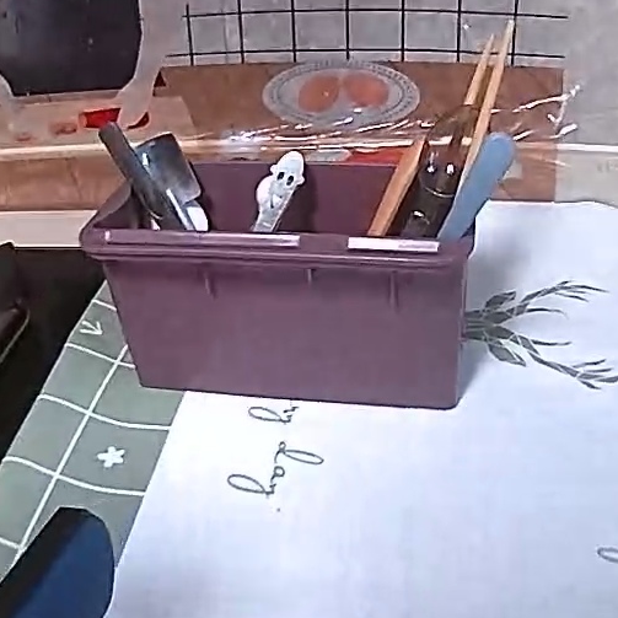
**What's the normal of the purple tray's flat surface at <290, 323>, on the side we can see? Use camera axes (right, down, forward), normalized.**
x=-0.19, y=0.63, z=-0.75

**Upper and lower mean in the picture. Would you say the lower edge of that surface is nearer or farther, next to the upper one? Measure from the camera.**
Farther

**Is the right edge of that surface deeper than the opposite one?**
Nope

